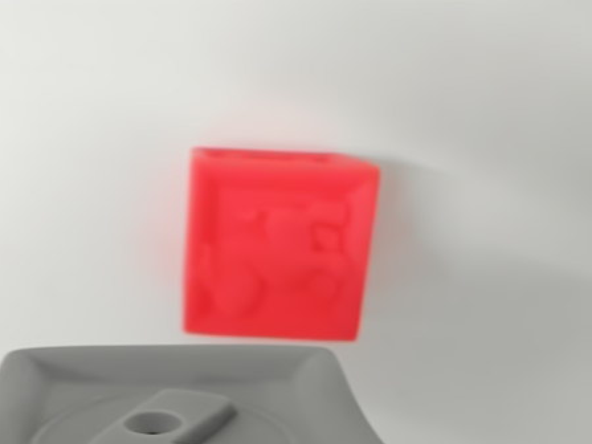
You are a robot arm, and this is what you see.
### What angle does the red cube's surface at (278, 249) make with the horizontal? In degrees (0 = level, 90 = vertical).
1 degree

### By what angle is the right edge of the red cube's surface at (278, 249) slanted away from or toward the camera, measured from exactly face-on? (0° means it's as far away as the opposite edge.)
7 degrees away from the camera

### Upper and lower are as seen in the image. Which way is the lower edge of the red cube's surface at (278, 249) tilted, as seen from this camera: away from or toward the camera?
Away from the camera

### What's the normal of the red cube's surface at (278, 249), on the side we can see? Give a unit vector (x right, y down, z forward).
(0.14, 0.12, -0.98)

